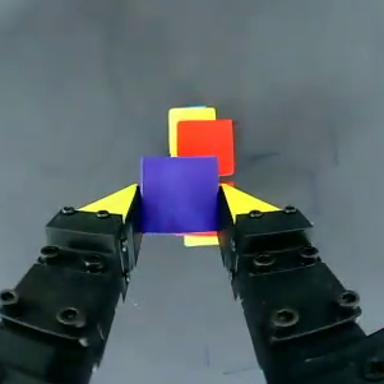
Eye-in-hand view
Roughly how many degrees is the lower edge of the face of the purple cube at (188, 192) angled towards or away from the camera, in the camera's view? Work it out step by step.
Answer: Normal (right, down, forward): x=0.13, y=-0.07, z=-0.99
Result: 4° towards the camera
